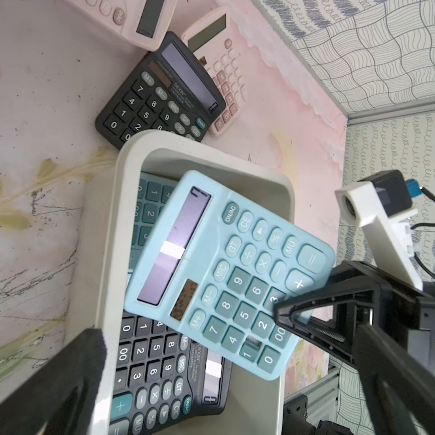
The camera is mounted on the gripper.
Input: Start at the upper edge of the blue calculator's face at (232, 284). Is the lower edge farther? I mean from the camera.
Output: Yes
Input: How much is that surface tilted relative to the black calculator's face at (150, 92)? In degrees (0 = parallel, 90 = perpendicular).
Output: 42 degrees
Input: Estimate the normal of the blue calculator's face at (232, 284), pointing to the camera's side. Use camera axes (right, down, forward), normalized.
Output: [-0.04, 0.11, -0.99]
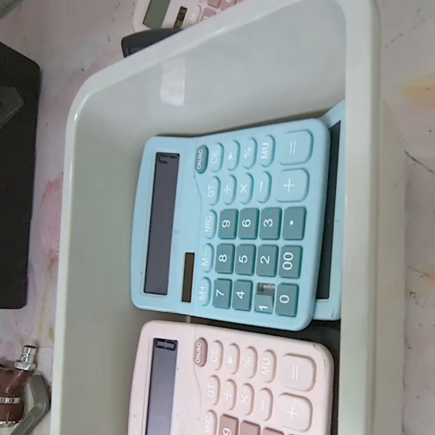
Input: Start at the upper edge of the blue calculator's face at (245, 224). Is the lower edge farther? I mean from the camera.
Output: No
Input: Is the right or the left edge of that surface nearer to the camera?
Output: Right
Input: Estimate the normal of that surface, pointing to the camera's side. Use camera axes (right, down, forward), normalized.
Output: [-0.67, -0.20, -0.72]
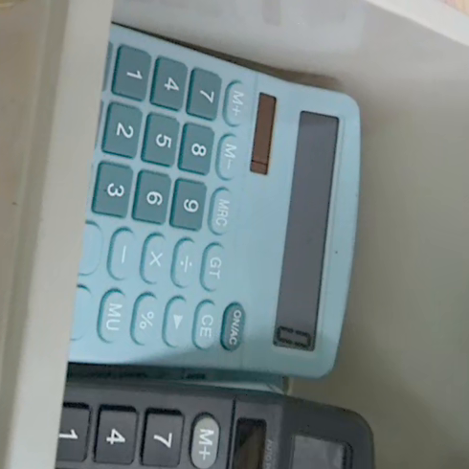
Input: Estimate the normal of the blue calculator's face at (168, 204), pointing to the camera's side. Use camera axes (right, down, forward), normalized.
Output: [0.58, 0.08, -0.81]
